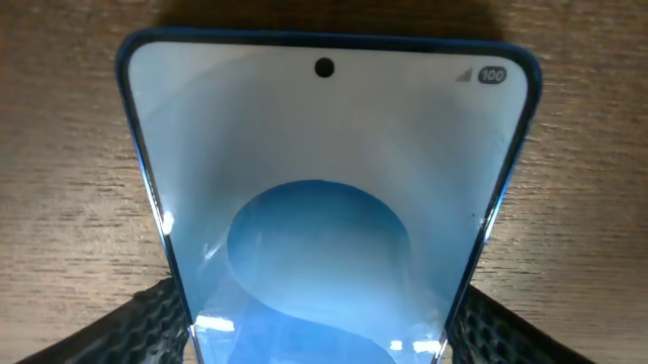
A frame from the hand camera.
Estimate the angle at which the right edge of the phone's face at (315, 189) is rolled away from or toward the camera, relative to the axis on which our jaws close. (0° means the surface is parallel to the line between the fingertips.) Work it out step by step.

Normal (right, down, forward): x=-0.06, y=0.52, z=-0.85
Line between the fingertips: x=1.00, y=0.01, z=0.00
Result: 3 degrees toward

